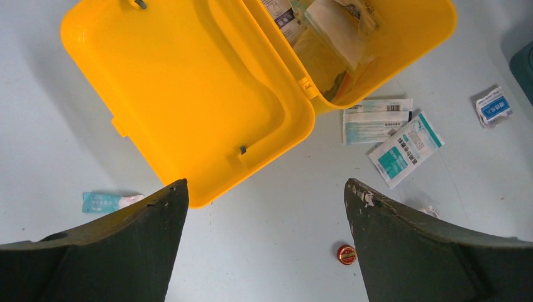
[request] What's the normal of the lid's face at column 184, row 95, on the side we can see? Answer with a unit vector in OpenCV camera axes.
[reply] [-0.04, 0.12, -0.99]
